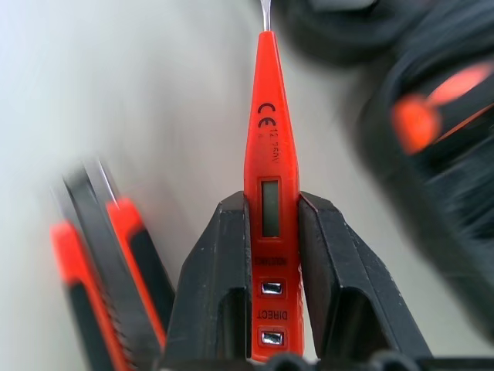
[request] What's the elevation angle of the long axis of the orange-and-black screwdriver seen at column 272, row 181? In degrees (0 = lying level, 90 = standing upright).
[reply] 13°
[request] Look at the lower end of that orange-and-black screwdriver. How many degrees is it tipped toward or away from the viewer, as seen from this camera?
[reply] 7° toward the viewer
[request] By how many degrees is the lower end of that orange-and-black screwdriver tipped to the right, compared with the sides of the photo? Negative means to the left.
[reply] 2
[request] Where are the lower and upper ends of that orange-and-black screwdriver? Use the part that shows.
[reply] column 279, row 360 and column 265, row 0
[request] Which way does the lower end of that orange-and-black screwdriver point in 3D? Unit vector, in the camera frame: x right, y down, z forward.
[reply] (0.03, 1.00, -0.08)
